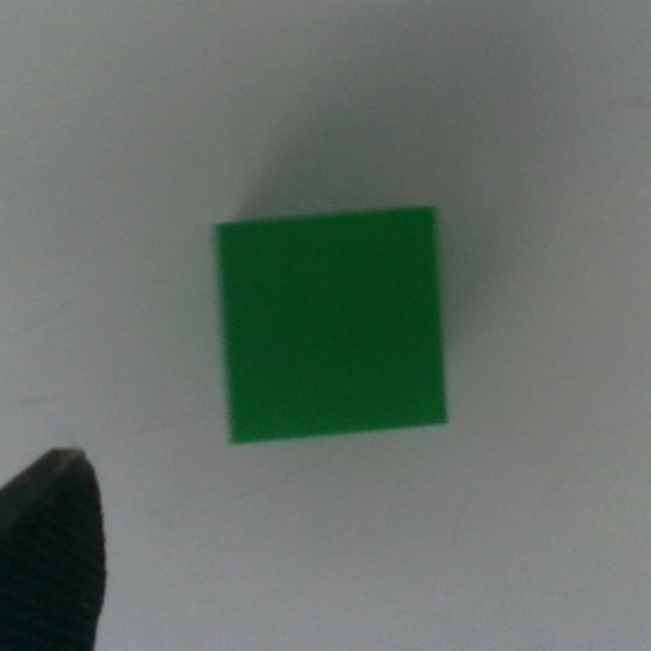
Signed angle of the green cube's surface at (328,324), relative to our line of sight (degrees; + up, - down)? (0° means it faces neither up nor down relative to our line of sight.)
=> -5
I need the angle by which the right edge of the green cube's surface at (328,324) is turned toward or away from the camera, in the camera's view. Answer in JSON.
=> {"direction": "none", "degrees": 0}
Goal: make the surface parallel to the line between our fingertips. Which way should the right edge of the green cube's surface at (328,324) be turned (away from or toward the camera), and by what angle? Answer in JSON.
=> {"turn": "toward", "degrees": 1}
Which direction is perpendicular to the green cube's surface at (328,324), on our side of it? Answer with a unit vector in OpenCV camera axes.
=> (0.00, 0.09, -1.00)
